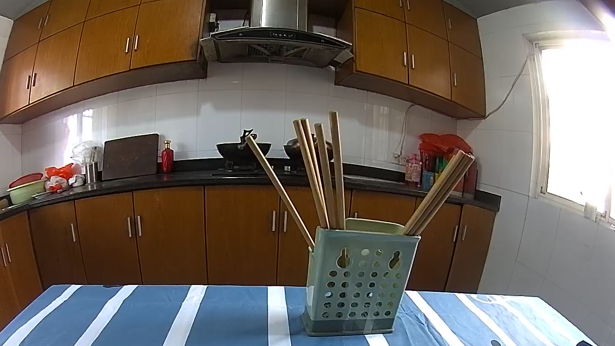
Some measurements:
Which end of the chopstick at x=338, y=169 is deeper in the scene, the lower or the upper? lower
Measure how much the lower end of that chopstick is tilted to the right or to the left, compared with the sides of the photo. right by 4 degrees
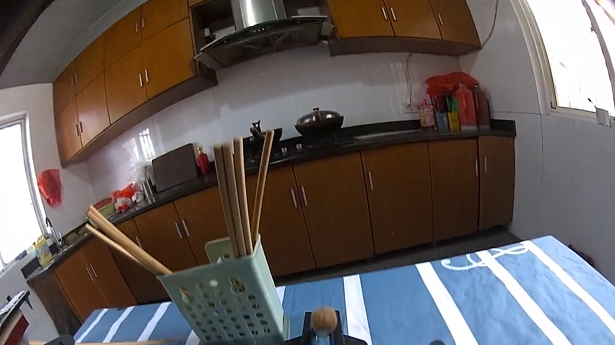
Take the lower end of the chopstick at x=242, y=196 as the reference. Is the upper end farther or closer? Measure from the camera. closer
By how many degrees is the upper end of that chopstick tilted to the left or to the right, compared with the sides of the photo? left by 6 degrees
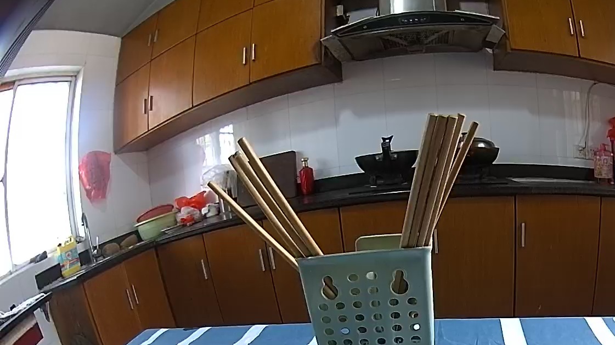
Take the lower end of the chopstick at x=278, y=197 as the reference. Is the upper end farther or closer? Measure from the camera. closer
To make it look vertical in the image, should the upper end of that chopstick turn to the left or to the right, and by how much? turn it right by 34 degrees
